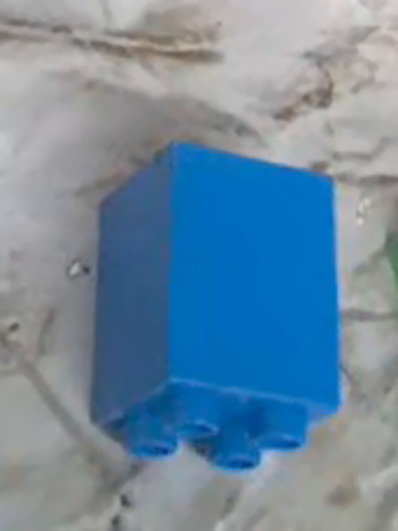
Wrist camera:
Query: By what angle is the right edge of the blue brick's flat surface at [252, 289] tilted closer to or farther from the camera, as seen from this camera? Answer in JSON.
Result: {"direction": "farther", "degrees": 28}
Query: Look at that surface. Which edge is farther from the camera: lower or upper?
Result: Upper.
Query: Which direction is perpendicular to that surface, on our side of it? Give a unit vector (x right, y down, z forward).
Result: [0.42, -0.29, -0.86]
